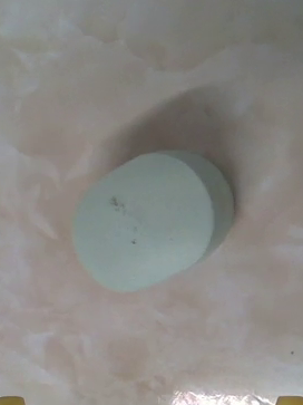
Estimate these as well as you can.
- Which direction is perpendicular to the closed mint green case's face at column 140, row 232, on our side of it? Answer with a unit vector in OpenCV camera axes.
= [-0.53, 0.20, -0.82]
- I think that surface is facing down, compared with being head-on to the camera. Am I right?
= yes
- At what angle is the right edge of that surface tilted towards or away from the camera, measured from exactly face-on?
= 35 degrees towards the camera
